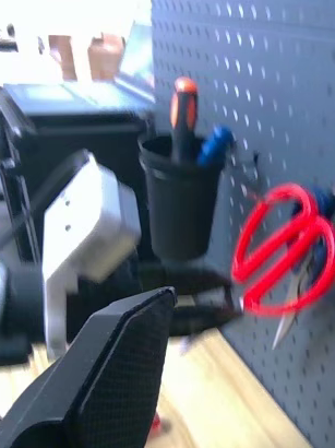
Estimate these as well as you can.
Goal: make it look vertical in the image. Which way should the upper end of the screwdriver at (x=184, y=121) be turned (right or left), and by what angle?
Turn it 2° left.

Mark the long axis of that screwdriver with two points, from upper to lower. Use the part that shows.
(x=186, y=77) and (x=182, y=163)

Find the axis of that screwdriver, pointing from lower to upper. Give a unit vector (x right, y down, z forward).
(0.04, -0.99, -0.12)

